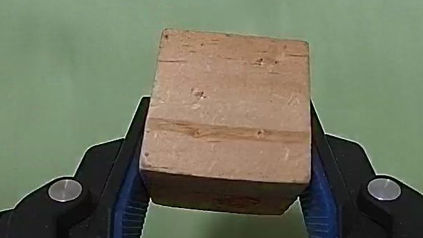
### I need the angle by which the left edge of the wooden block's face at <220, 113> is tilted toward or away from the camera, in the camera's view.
away from the camera by 2°

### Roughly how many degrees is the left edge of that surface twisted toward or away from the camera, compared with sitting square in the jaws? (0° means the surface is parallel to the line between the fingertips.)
away from the camera by 2°

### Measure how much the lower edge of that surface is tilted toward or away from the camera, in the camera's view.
toward the camera by 26°

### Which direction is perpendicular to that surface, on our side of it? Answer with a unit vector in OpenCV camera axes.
x=-0.04, y=-0.42, z=-0.91

